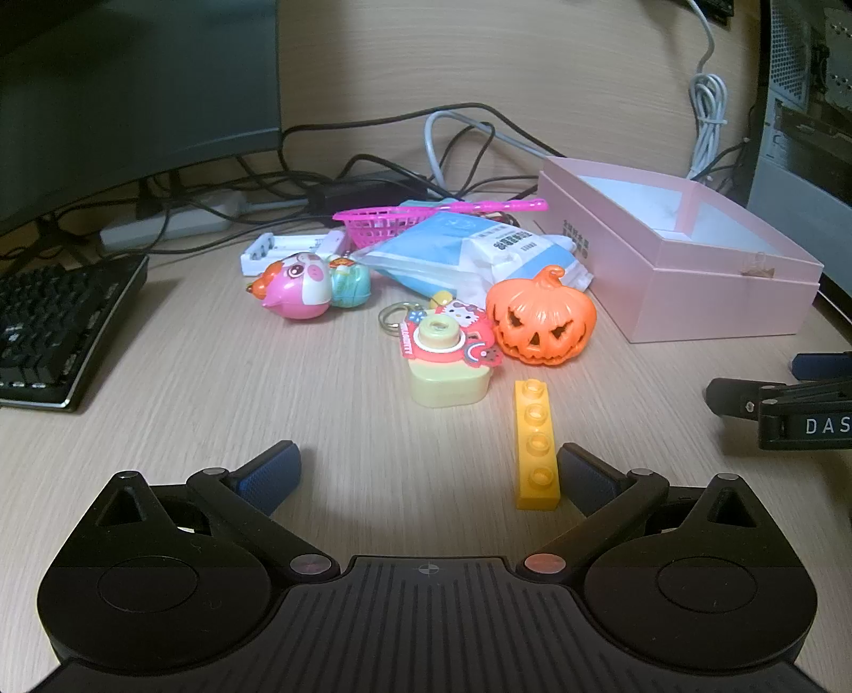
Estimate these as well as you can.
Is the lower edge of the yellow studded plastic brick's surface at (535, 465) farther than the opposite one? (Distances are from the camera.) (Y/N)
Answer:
N
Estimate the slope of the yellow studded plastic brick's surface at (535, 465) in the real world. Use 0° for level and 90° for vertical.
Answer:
4°
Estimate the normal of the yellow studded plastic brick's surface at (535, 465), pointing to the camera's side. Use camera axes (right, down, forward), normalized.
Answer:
(-0.05, -0.77, -0.64)
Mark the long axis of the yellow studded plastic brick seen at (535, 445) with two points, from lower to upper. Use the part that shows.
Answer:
(537, 511) and (532, 379)
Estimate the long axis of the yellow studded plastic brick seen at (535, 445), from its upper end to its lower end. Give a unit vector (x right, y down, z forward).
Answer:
(-0.14, 0.64, -0.75)
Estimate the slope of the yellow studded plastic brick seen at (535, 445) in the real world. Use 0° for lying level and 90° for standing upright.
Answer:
2°
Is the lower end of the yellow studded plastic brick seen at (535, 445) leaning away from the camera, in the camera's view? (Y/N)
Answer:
N
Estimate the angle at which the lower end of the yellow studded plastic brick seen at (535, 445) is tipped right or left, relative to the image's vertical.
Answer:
right by 2°
